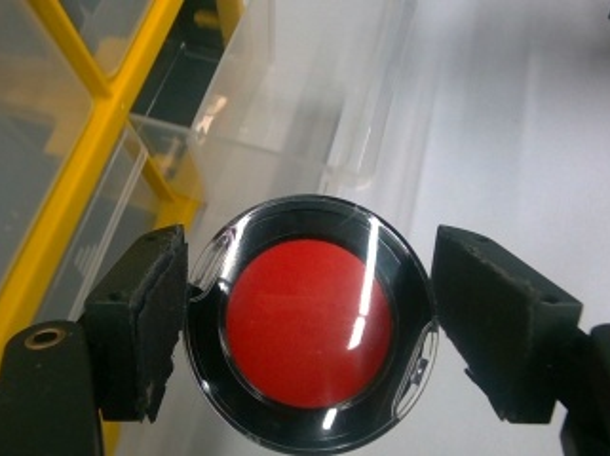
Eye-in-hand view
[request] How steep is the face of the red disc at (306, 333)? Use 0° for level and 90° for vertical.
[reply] 4°.
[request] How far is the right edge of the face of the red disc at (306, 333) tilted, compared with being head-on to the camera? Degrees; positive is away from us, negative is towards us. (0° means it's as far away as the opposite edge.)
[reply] 4
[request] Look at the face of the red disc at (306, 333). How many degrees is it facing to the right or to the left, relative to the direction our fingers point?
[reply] 0°.
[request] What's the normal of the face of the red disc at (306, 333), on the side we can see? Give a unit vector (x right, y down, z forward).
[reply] [0.07, -0.30, -0.95]
